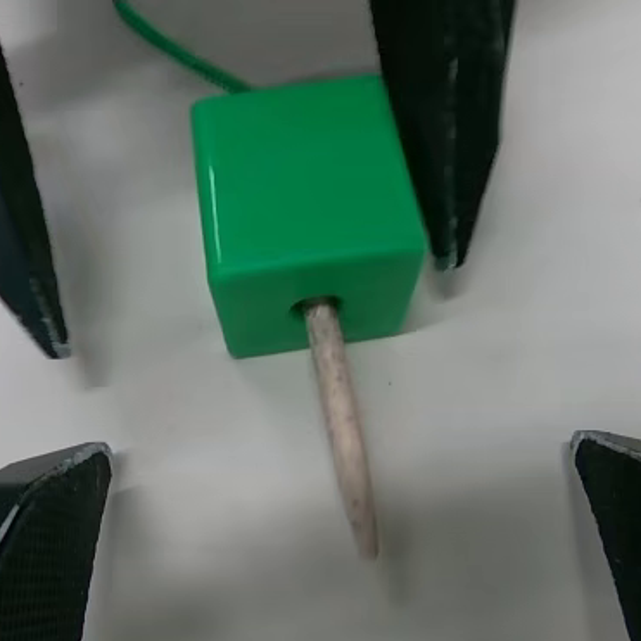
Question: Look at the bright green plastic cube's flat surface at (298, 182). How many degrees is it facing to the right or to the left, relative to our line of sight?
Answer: 3 deg left

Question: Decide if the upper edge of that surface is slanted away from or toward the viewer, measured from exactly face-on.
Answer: Away

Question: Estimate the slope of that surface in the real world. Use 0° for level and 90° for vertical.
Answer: 1 deg

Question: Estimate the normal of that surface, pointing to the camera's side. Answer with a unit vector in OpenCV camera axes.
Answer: [-0.01, -0.42, -0.91]

